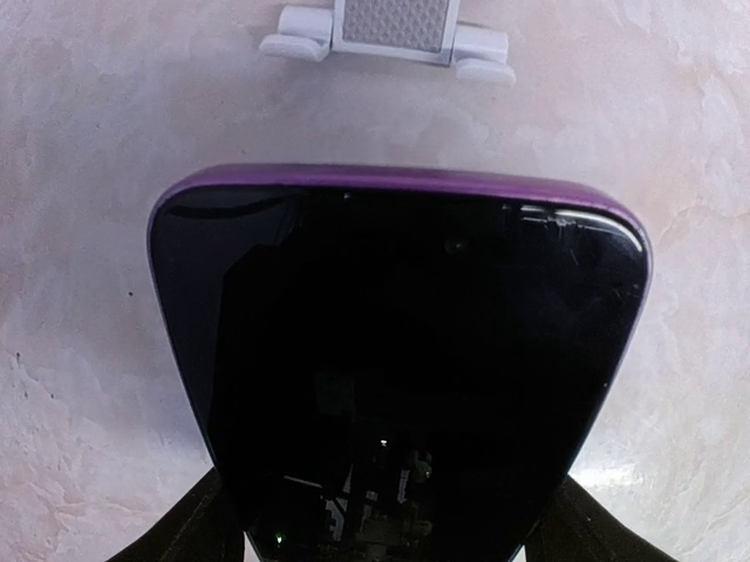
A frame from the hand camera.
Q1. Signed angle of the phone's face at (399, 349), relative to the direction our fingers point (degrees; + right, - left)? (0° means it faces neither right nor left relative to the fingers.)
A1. -6

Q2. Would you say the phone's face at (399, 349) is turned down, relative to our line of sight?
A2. yes

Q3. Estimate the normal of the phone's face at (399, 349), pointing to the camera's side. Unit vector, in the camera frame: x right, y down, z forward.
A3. x=-0.10, y=0.41, z=-0.91

